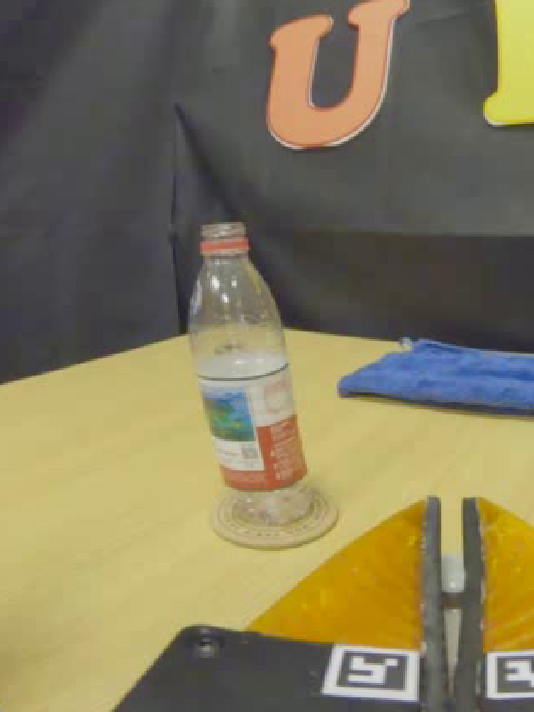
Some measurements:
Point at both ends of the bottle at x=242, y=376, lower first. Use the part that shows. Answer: x=275, y=526 and x=226, y=223
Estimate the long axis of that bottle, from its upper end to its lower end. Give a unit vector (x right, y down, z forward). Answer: (0.11, 0.97, 0.23)
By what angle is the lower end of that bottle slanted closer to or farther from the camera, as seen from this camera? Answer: Farther by 17 deg
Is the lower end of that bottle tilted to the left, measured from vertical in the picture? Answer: No
